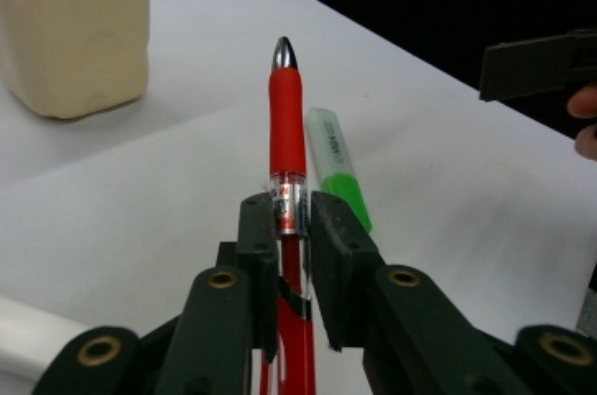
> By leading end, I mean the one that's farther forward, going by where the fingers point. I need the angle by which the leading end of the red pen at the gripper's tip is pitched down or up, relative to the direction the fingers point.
60 deg up
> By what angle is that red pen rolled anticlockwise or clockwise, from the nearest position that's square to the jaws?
2 deg anticlockwise
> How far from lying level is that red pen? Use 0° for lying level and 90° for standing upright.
29 deg
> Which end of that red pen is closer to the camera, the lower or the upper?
the lower end
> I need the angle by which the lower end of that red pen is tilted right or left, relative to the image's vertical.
3 deg right
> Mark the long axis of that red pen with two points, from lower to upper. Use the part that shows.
(298, 394) and (282, 37)
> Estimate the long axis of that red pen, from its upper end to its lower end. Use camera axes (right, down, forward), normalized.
(0.05, 0.97, -0.22)
